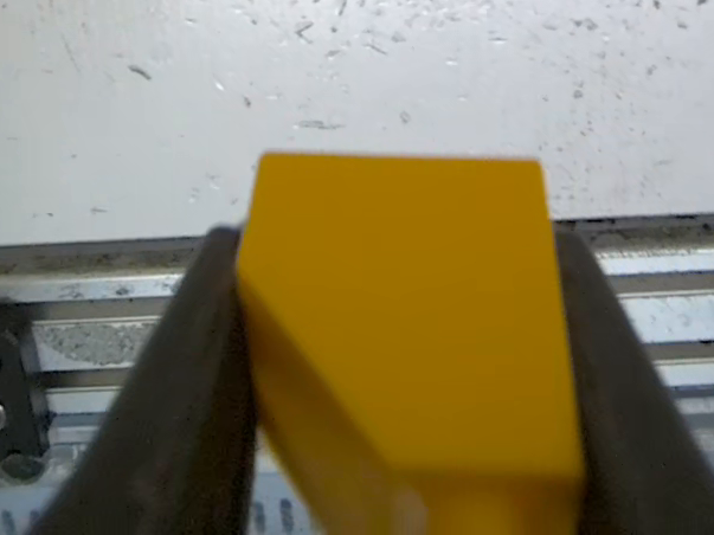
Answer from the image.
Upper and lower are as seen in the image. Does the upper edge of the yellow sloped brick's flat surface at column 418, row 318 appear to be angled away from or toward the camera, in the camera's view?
away
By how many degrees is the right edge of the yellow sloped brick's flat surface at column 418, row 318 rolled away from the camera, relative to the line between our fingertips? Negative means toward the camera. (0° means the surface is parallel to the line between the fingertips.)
-1
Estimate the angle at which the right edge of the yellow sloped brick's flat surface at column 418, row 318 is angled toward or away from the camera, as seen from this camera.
0°
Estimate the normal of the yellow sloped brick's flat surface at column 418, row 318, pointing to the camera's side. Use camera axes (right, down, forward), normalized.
(-0.05, -0.42, -0.91)
